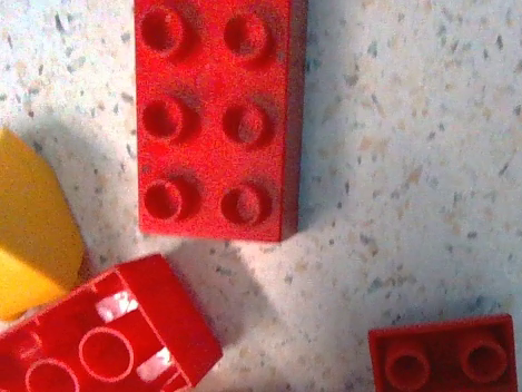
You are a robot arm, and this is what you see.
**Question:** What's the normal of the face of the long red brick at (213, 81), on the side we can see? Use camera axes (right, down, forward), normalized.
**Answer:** x=-0.25, y=0.04, z=-0.97

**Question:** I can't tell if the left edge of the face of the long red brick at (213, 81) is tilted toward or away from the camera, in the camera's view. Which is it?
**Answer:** away from the camera

